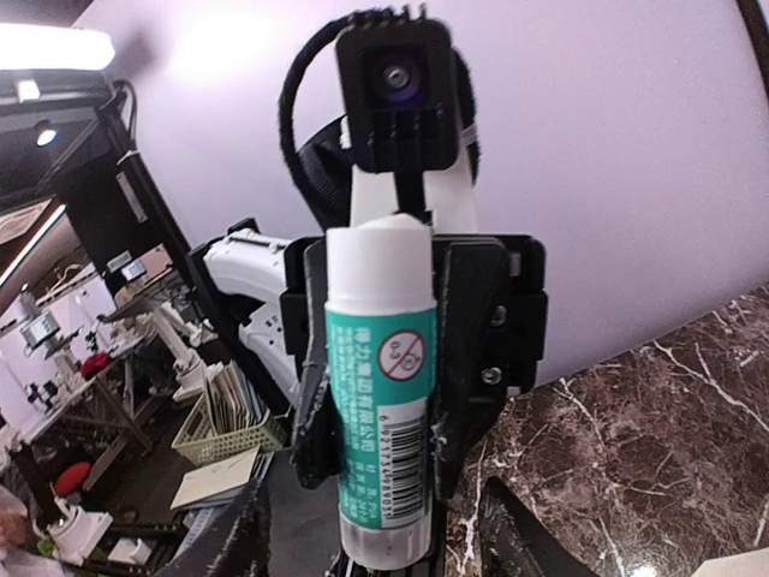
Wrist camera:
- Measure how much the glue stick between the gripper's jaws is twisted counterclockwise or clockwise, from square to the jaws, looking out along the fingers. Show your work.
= Ends: upper x=379, y=214; lower x=384, y=570
Axis, lower to upper (right, down, forward): (-0.02, -0.99, -0.11)
Fingers: (-0.02, -0.43, 0.90)
Result: 1 degree CCW
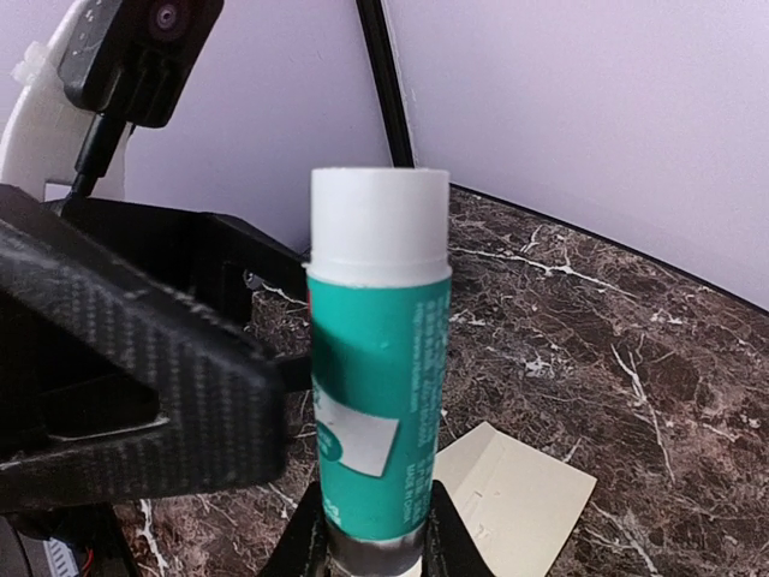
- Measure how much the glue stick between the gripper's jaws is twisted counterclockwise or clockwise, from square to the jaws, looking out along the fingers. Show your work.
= Ends: upper x=375, y=168; lower x=379, y=576
Axis, lower to upper (right, down, forward): (-0.01, -0.97, -0.25)
Fingers: (-0.02, -0.43, 0.90)
Result: 0 degrees
